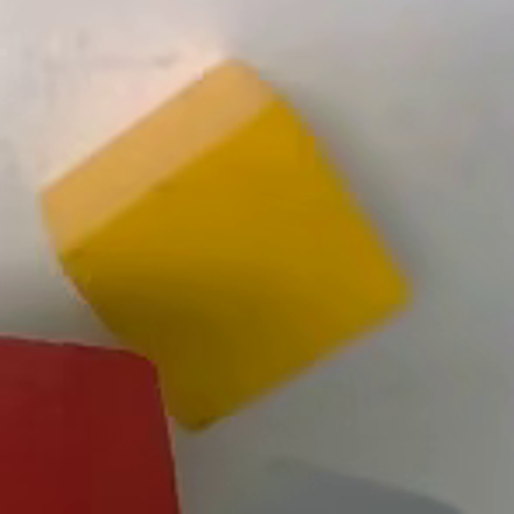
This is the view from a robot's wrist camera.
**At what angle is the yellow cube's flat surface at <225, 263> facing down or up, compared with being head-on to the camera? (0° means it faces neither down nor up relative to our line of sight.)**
down by 15 degrees

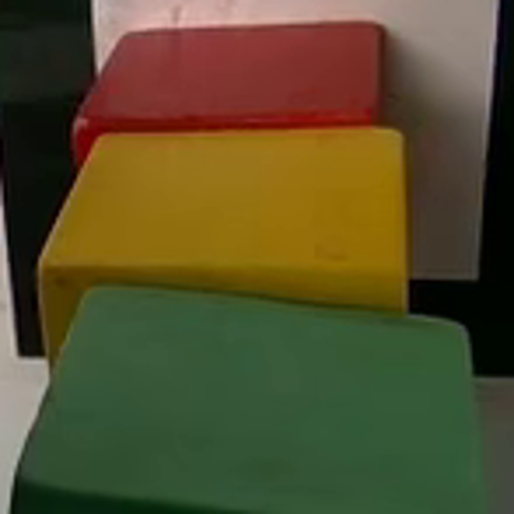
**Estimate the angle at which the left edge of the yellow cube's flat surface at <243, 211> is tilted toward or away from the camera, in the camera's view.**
away by 4 degrees

